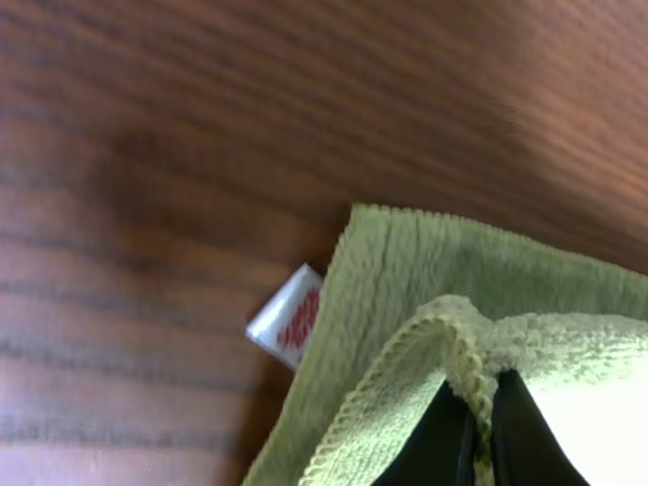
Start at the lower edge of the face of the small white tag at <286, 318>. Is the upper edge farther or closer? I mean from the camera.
closer
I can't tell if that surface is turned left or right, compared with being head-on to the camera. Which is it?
right
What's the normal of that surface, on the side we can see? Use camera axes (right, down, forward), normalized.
x=0.32, y=0.21, z=-0.92
